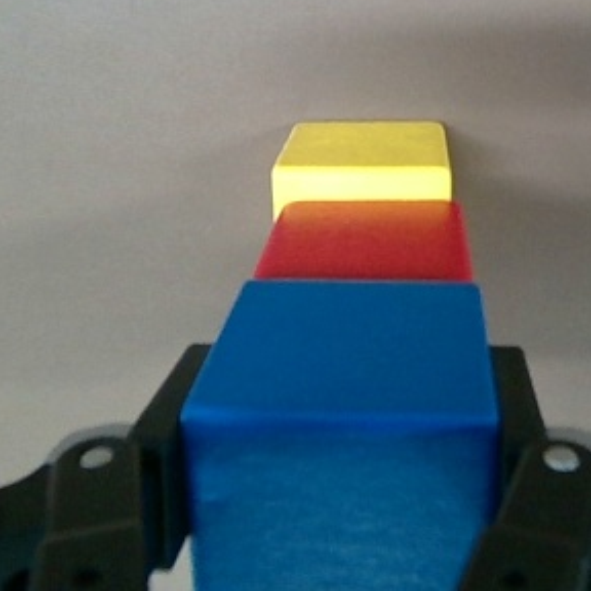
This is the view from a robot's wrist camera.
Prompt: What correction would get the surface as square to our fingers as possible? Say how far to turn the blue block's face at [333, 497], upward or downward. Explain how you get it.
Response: Normal (right, down, forward): (-0.14, 0.40, -0.91)
Fingers: (0.13, -0.35, 0.93)
Result: turn it 3 deg upward

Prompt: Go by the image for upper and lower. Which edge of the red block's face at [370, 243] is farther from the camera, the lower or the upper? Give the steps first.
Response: Normal (right, down, forward): (-0.05, -0.86, -0.50)
Result: the upper edge

